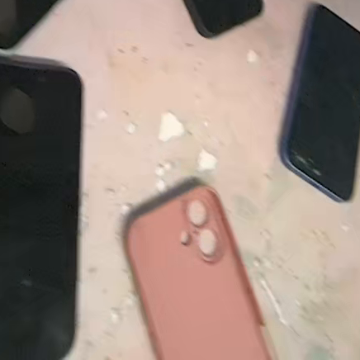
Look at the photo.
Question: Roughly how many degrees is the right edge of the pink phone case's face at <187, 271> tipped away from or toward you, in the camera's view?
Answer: away by 32 deg

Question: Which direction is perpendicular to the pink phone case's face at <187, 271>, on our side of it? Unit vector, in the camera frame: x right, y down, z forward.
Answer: [0.52, -0.14, -0.84]

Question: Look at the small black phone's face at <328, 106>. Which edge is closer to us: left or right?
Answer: left

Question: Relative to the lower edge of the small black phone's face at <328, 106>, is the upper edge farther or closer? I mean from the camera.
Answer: farther

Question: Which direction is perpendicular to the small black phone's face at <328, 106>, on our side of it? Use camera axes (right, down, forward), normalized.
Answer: [0.50, -0.12, -0.86]

